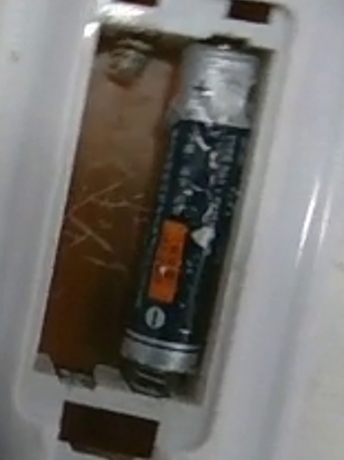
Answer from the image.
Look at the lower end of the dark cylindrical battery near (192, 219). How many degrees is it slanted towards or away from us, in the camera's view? away from us by 12 deg
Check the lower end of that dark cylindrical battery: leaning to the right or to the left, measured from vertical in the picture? to the left
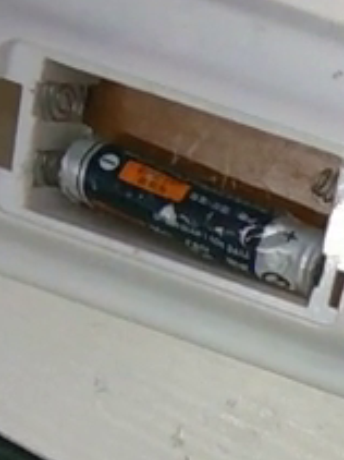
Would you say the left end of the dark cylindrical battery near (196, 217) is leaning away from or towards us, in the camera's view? away from us
